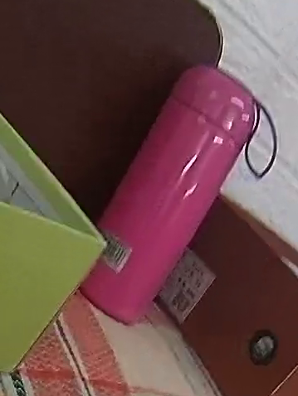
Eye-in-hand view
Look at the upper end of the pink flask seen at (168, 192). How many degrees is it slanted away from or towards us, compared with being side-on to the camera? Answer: 4° away from us
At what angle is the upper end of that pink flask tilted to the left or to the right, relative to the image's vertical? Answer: 26° to the right
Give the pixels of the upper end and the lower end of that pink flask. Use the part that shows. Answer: (224, 71) and (104, 311)
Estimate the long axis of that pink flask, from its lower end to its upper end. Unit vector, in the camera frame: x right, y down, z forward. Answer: [0.49, -0.87, 0.04]
